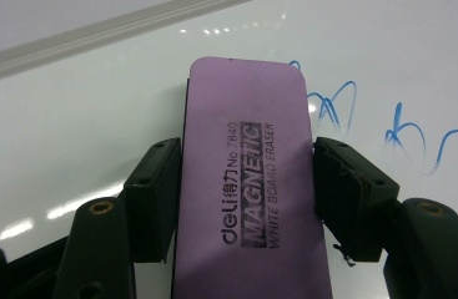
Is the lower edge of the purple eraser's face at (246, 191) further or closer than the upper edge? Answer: closer
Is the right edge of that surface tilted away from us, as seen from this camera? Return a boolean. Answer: true
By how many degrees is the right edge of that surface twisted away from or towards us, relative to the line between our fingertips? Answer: 5° away from us
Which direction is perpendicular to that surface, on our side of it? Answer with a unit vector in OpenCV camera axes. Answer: [0.12, -0.40, -0.91]
